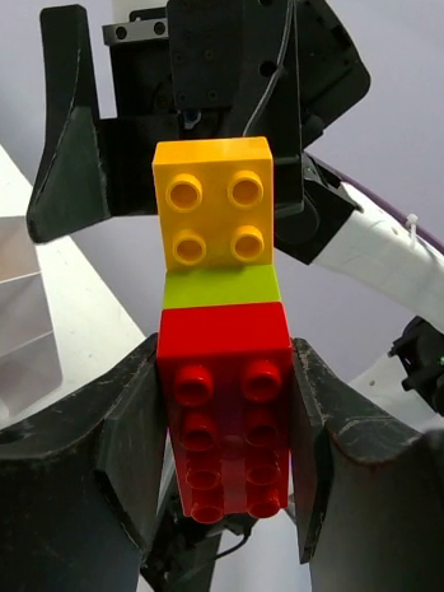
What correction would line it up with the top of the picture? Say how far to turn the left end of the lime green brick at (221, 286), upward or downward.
turn it up by 3 degrees
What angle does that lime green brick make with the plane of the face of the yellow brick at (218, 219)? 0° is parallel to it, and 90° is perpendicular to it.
2 degrees
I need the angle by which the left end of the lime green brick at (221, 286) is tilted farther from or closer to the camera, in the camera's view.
farther by 4 degrees
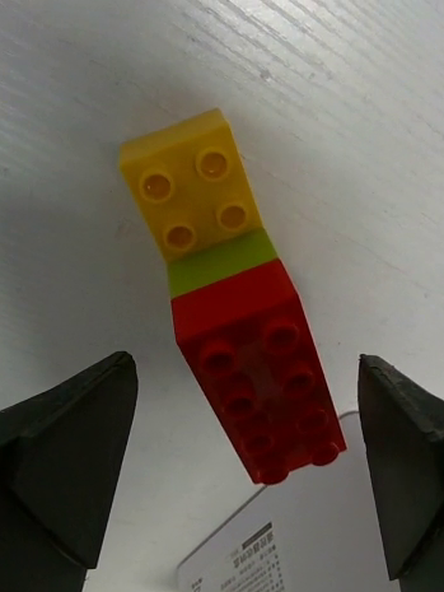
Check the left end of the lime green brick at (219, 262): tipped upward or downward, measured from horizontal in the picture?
down
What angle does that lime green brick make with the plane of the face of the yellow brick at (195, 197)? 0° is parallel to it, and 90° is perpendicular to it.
3 degrees
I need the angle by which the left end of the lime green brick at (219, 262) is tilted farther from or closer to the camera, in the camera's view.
farther by 2 degrees
